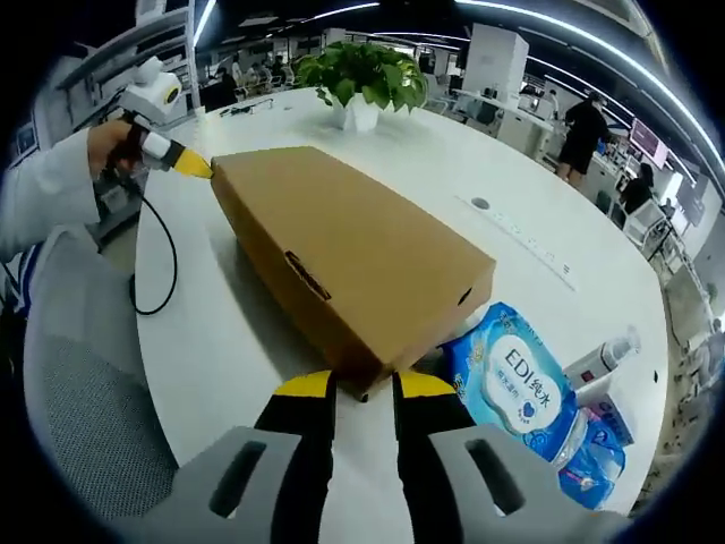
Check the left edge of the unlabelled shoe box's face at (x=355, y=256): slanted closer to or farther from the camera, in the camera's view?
closer
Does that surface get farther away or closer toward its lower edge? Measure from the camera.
closer
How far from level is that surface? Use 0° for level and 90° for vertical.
11 deg
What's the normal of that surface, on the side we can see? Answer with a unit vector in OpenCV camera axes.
[0.18, -0.71, -0.68]
